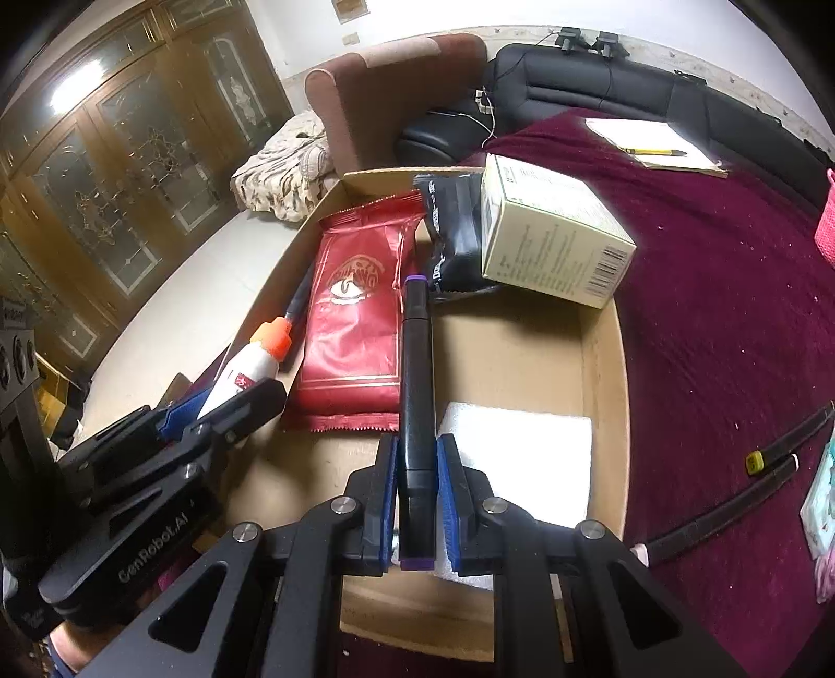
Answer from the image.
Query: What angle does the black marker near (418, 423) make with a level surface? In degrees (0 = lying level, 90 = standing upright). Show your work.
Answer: Ends: lower (419, 570); upper (415, 276)
Axis, upper to lower (right, down, forward): [0.01, 0.78, -0.63]
Up: [-0.16, -0.56, -0.81]
Result: 4°
